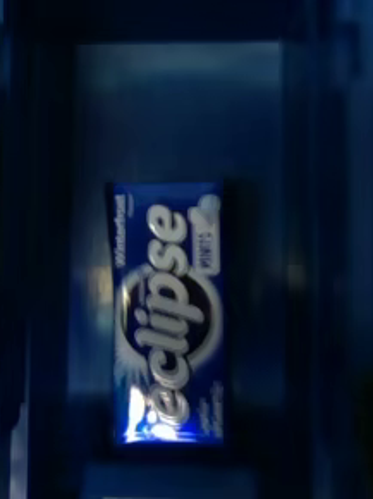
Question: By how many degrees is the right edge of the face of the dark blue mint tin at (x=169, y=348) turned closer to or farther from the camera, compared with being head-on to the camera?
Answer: closer to the camera by 4°

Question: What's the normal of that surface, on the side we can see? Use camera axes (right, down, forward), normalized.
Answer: x=-0.03, y=-0.02, z=-1.00

